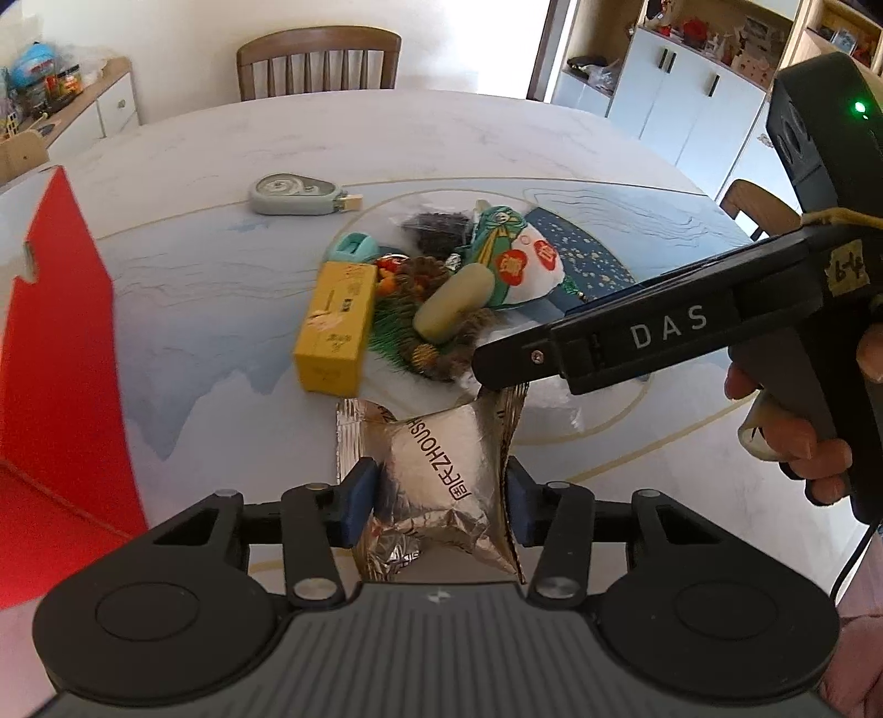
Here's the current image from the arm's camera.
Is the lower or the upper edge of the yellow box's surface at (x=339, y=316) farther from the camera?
Upper
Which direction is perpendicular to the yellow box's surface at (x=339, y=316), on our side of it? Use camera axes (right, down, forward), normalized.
x=0.13, y=-0.61, z=-0.78
